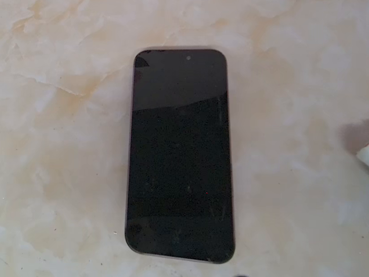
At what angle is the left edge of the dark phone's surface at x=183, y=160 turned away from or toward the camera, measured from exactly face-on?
Toward by 7°.

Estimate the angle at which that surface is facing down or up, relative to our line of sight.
Up by 13°.

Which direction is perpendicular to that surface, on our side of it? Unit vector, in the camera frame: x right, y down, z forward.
[0.12, -0.28, -0.95]

